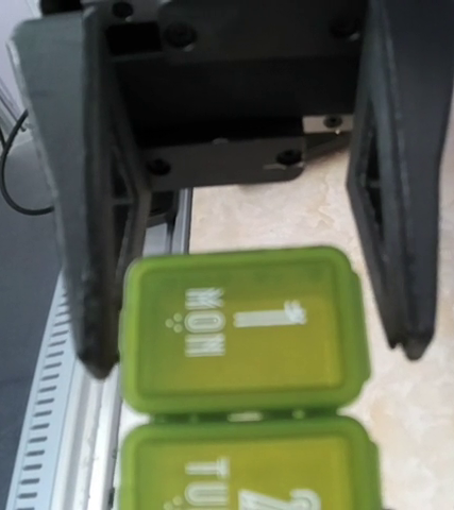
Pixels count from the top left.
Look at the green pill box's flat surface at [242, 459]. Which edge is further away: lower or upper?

The upper edge.

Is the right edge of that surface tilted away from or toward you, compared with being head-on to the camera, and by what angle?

Toward me by 4°.

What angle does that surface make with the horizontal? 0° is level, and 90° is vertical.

20°.

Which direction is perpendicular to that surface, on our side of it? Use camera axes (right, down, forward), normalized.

[-0.10, -0.51, -0.86]

